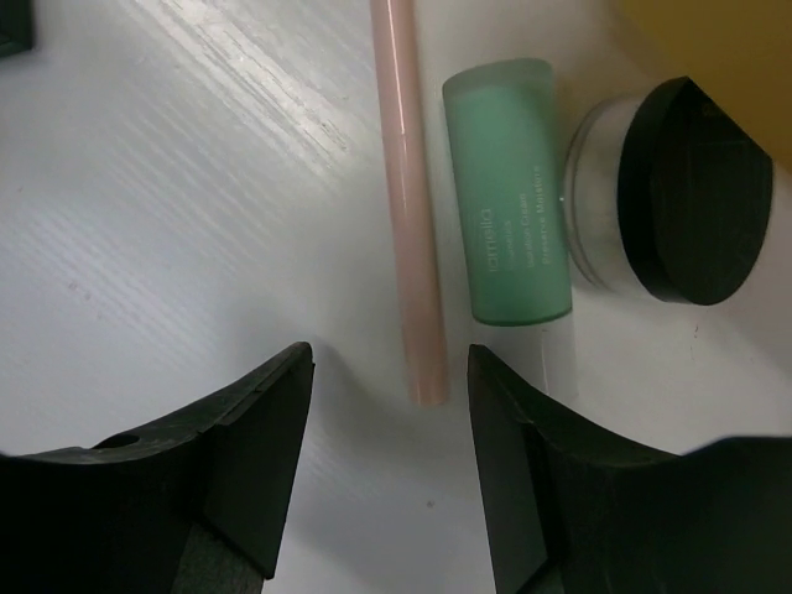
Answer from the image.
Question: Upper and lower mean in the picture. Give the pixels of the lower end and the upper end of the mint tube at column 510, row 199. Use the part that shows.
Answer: column 525, row 325 and column 493, row 63

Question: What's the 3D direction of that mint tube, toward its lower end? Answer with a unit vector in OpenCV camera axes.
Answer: [0.15, 0.98, 0.13]

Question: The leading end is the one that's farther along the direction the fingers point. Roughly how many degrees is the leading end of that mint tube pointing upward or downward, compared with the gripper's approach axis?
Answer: 47° up

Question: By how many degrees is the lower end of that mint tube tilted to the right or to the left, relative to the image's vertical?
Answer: 7° right

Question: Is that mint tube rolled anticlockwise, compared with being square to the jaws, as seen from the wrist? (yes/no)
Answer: yes

